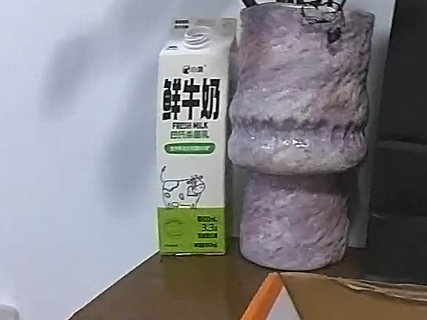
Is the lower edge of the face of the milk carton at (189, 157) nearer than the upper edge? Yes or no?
no
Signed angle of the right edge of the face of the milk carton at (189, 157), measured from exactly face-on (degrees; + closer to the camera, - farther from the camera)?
13
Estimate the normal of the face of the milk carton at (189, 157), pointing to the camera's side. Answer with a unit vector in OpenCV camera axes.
(-0.18, 0.15, -0.97)
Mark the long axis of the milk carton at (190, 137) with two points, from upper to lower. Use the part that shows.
(196, 18) and (193, 256)
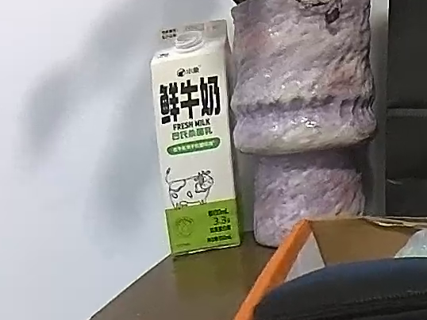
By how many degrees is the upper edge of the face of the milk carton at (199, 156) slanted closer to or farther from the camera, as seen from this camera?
5° closer to the camera
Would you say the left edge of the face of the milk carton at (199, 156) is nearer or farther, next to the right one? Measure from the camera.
farther
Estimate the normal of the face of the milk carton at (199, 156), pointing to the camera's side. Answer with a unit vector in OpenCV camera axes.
(-0.15, 0.10, -0.98)
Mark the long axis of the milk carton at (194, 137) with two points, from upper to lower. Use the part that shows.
(188, 23) and (206, 251)
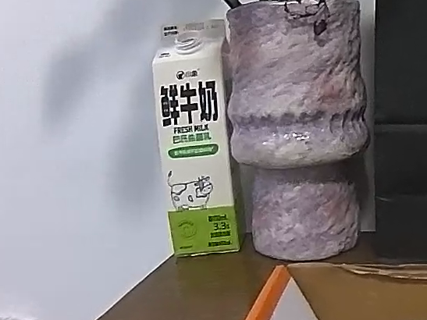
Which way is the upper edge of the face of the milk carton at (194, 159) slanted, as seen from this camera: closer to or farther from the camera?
closer to the camera
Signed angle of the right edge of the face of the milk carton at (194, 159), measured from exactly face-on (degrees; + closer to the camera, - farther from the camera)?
13
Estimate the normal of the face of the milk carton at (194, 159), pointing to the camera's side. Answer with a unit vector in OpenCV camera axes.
(-0.19, 0.17, -0.97)
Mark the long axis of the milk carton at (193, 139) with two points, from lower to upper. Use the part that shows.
(210, 255) and (185, 22)
